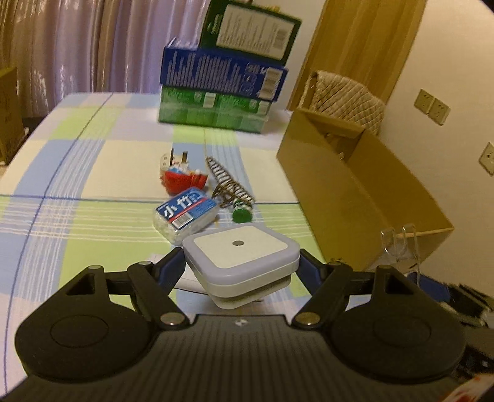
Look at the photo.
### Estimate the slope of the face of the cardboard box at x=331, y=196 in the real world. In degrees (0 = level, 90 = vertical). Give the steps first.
Normal (right, down, forward): [-0.96, -0.02, -0.30]
Up: [0.27, -0.69, -0.67]
Result: 87°

